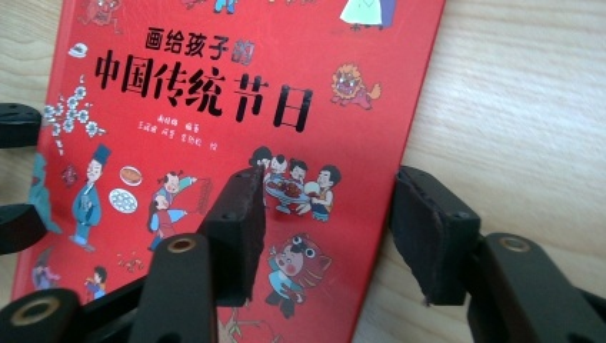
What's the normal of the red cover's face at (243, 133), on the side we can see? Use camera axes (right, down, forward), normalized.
x=-0.31, y=0.00, z=-0.95
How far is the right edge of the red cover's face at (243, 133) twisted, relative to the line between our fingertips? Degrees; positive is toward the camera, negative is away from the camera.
18
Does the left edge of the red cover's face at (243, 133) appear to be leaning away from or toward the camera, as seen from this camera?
Away.
